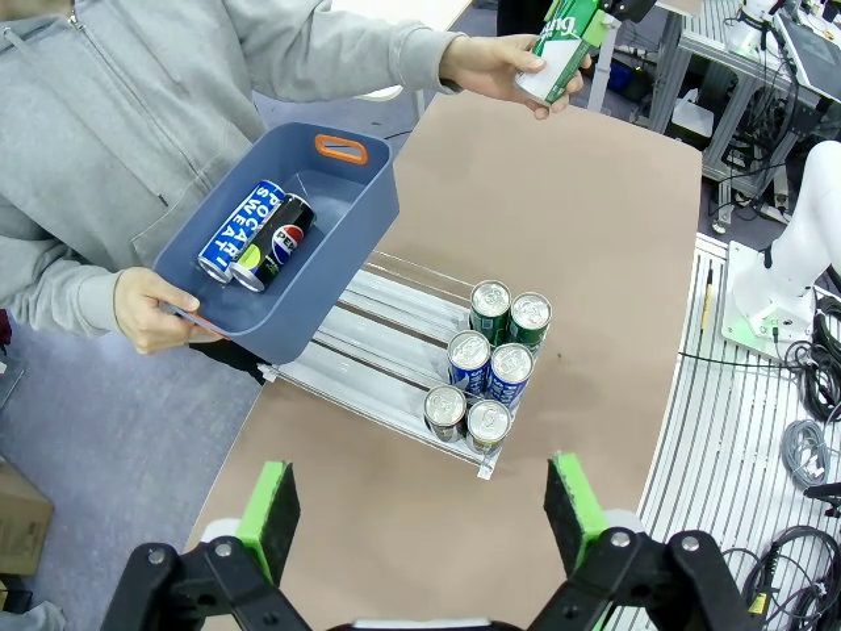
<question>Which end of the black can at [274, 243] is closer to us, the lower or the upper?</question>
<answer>Lower</answer>
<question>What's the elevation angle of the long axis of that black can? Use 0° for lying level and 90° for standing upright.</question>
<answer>1°</answer>
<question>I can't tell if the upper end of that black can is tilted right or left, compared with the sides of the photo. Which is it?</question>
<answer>Right</answer>
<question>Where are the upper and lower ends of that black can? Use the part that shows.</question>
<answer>[306, 203] and [243, 285]</answer>
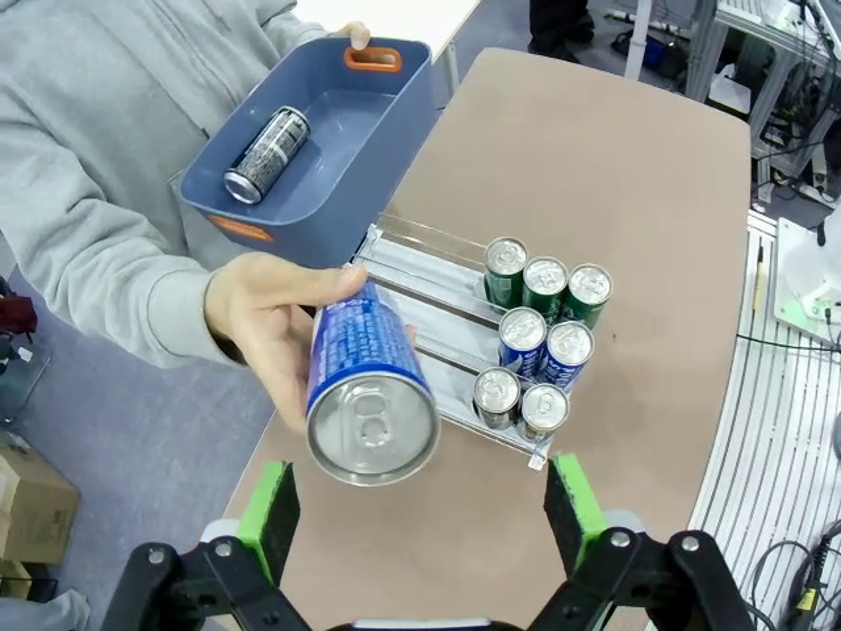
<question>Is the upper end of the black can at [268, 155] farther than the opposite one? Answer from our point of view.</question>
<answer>Yes</answer>
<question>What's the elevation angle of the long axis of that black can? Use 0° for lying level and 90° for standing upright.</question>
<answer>1°</answer>
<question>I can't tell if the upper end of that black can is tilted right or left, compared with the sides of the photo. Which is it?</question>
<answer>Right</answer>
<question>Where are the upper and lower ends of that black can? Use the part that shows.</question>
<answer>[300, 112] and [236, 199]</answer>
